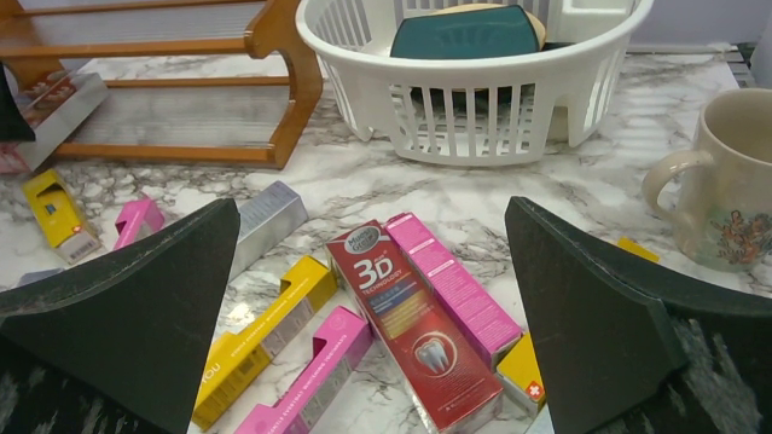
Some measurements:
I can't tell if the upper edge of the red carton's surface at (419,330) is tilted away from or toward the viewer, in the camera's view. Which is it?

away

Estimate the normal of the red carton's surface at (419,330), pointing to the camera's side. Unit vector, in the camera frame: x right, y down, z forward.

[-0.14, -0.67, -0.73]

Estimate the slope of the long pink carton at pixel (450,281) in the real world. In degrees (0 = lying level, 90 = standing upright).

1 degree

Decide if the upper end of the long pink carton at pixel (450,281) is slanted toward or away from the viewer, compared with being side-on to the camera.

away

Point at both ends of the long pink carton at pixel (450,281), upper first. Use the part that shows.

(394,216) and (511,353)

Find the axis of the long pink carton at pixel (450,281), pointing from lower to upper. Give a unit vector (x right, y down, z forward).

[-0.51, -0.61, 0.61]

